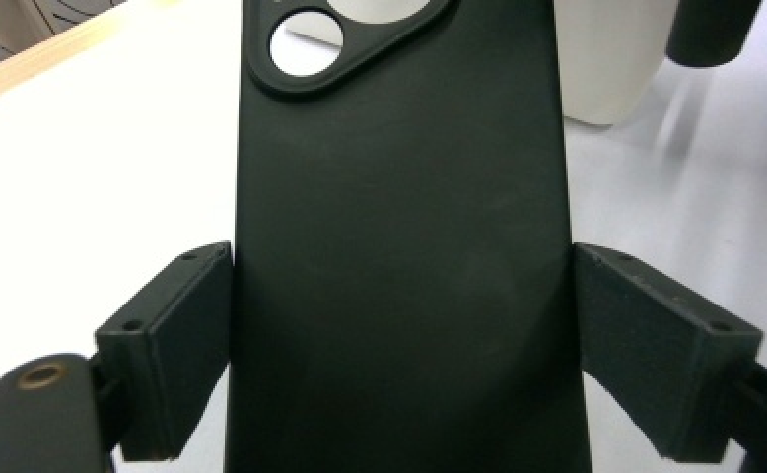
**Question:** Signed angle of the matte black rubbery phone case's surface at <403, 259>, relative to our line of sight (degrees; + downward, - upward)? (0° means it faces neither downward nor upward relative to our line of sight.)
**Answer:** -3

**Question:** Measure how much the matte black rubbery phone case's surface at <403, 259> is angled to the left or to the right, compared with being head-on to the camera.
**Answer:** right by 4°

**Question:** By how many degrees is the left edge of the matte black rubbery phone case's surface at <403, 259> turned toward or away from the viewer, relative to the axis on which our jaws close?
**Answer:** away by 1°

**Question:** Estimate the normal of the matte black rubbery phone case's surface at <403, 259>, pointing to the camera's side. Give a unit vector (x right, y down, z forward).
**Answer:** x=0.02, y=-0.10, z=-0.99

